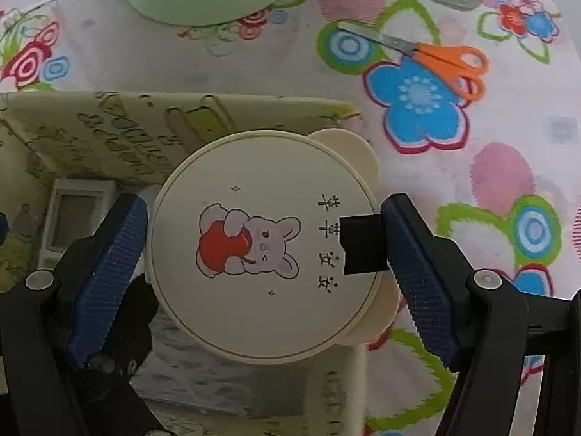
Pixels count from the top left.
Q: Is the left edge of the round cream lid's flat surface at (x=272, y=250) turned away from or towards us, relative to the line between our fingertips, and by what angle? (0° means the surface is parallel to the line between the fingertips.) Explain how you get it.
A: Normal (right, down, forward): [-0.04, -0.08, -1.00]
Line between the fingertips: [1.00, -0.01, 0.07]
Result: Away by 6°.
